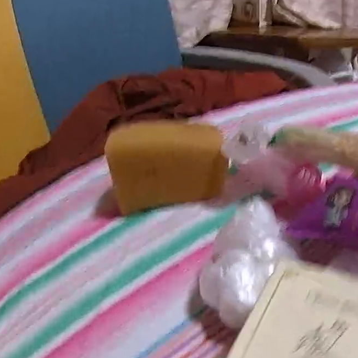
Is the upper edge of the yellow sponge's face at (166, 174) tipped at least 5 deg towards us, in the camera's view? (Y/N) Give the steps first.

Normal (right, down, forward): (0.01, 0.43, -0.90)
Result: Y

